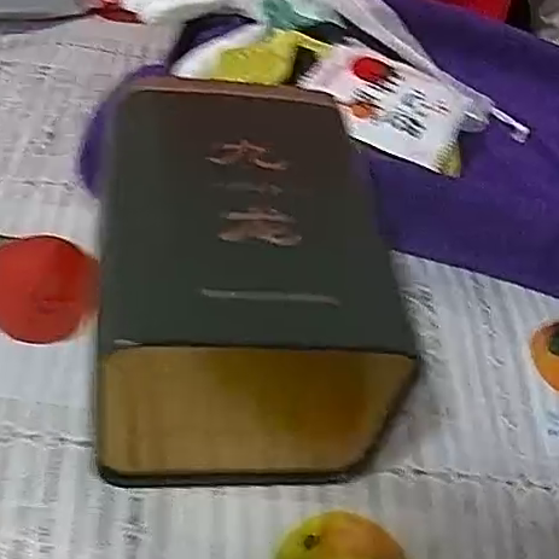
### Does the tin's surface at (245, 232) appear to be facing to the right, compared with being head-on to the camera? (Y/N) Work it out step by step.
Normal (right, down, forward): x=0.19, y=-0.70, z=-0.69
Result: Y

